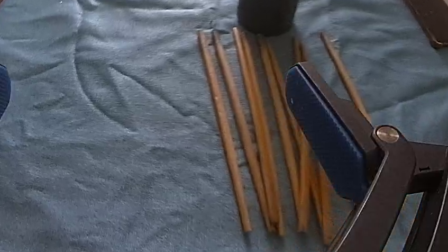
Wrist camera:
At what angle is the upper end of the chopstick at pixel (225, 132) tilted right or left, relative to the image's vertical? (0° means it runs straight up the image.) 13 deg left.
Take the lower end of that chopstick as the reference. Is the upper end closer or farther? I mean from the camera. Farther.
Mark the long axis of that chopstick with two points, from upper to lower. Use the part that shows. (199, 30) and (247, 232)
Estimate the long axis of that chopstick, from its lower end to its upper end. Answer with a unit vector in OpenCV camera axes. [-0.21, -0.84, 0.51]
